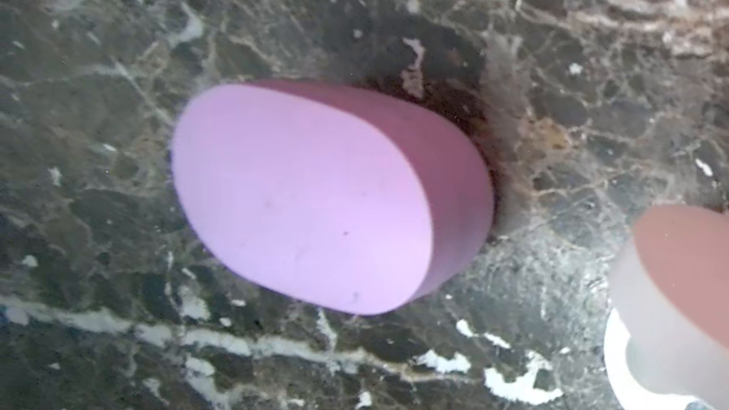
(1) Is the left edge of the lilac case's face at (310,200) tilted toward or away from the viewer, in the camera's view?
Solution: Away
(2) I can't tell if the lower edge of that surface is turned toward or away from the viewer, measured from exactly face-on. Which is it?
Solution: Away
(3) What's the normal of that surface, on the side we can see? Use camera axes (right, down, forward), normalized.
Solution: [-0.69, 0.24, -0.69]
